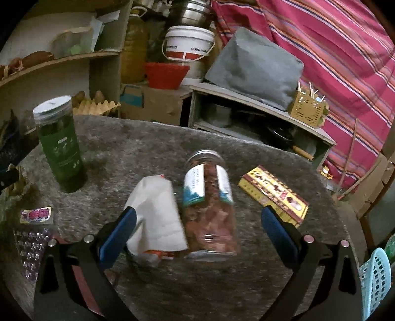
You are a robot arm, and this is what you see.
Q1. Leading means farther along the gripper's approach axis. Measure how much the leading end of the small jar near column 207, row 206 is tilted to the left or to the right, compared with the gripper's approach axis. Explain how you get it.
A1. Ends: upper column 202, row 150; lower column 212, row 261
Axis, lower to upper (right, down, forward): [-0.03, -0.66, 0.75]
Fingers: [0.00, -0.25, 0.97]
Result: 2° left.

